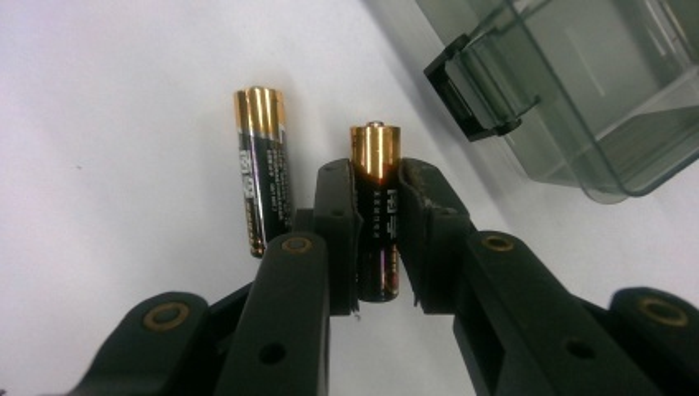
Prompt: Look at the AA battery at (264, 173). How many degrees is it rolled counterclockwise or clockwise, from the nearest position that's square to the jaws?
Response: 4 deg counterclockwise

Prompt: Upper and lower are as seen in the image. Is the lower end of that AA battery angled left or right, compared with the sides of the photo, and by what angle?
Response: 5 deg right

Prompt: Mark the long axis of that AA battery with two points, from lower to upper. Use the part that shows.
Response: (271, 255) and (257, 88)

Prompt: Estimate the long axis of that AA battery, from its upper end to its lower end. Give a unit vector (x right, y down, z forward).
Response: x=0.05, y=0.99, z=0.12

